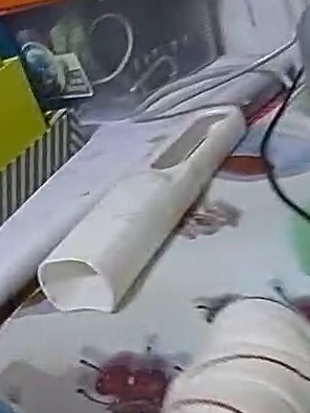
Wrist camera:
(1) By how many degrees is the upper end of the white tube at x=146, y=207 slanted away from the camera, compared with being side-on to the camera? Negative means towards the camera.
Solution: 50
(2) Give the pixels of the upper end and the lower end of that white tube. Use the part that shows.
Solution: x=237, y=109 and x=60, y=310
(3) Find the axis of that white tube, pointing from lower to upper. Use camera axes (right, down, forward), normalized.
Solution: [0.44, -0.51, 0.74]
